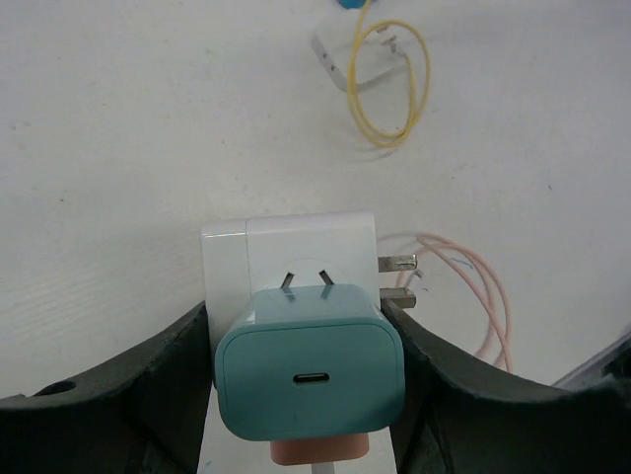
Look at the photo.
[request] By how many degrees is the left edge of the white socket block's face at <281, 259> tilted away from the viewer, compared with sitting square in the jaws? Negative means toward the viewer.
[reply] -4
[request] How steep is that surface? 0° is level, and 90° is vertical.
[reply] 11°.
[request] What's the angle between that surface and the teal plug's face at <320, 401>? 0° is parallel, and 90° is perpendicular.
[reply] 14°.
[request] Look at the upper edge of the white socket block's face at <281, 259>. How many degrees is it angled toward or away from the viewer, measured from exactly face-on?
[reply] Away by 6°.
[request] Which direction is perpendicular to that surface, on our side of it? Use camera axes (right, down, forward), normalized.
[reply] x=0.07, y=-0.16, z=-0.98
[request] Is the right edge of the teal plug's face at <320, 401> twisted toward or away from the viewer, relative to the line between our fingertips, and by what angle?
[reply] Away by 1°.
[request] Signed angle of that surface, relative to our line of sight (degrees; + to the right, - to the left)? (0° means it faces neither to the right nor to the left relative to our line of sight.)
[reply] 2
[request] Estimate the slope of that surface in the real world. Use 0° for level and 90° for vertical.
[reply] 20°.
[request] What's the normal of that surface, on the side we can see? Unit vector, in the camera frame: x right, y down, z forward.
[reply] x=0.01, y=0.07, z=-1.00
